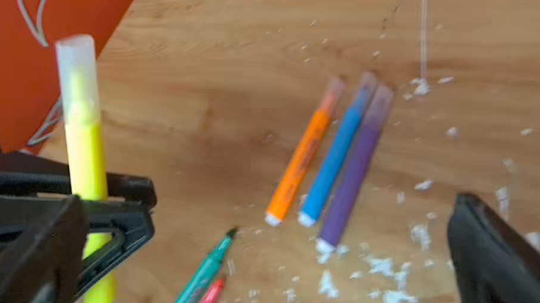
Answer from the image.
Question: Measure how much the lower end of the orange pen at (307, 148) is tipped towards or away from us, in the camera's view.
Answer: 8° towards us

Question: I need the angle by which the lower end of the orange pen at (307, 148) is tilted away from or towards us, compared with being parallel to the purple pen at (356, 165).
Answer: 2° away from us

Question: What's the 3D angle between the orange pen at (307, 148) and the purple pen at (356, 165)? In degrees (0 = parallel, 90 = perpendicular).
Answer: 3°

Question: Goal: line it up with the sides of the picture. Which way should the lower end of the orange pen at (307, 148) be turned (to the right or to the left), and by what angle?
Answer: Turn it 26° to the right

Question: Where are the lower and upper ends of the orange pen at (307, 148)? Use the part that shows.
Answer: (270, 224) and (340, 78)

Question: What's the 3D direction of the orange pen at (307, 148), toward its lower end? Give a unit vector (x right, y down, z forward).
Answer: [-0.50, 0.86, -0.09]

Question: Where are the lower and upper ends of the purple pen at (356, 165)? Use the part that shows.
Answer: (323, 253) and (386, 86)

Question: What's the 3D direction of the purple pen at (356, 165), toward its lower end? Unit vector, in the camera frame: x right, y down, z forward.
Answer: [-0.47, 0.87, -0.13]

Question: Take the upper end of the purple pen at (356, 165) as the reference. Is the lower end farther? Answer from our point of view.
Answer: Nope

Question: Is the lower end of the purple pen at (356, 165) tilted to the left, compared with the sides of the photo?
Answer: Yep

